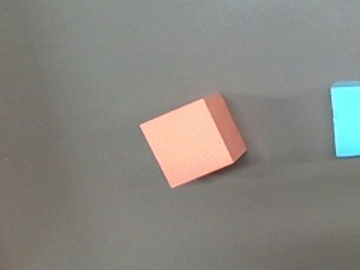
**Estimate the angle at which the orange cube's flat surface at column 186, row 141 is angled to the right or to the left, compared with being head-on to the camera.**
16° to the left

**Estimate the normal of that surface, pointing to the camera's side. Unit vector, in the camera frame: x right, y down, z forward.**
[-0.28, 0.13, -0.95]

